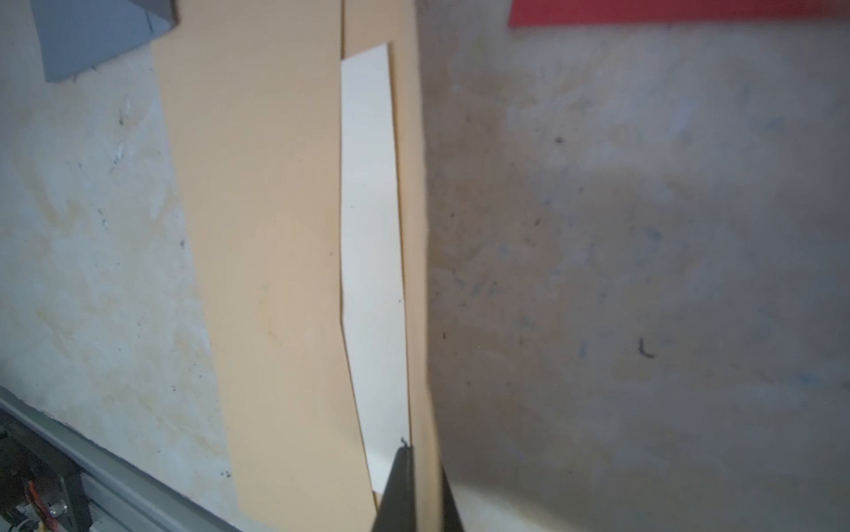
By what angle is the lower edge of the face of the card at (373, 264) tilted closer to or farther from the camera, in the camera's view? 12° farther.
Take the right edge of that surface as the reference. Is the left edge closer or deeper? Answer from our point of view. Deeper.
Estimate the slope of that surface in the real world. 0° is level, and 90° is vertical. 2°.
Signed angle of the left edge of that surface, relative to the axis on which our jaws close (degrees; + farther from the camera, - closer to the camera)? 20
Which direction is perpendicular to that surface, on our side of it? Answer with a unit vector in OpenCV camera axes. x=-0.33, y=0.18, z=-0.93
